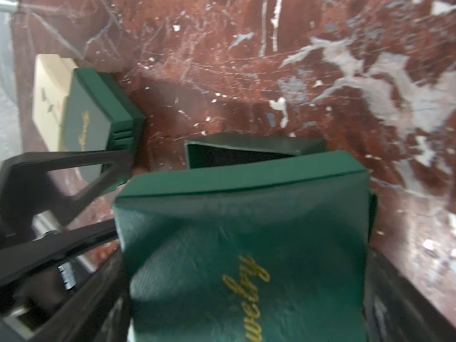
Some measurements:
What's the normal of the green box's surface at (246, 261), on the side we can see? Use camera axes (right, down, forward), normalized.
x=-0.03, y=0.31, z=-0.95
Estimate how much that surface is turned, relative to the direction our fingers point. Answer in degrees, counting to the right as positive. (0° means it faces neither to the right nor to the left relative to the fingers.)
3
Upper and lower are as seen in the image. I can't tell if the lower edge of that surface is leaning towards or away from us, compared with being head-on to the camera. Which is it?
Away from us
